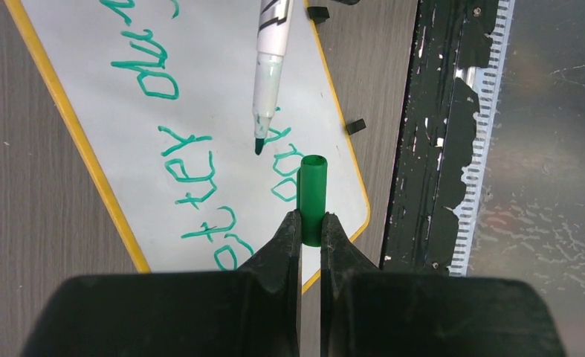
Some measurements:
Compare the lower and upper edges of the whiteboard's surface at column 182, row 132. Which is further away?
The upper edge
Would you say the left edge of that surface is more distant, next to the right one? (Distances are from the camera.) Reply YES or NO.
NO
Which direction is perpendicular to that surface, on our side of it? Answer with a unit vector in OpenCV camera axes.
x=0.72, y=-0.11, z=-0.68
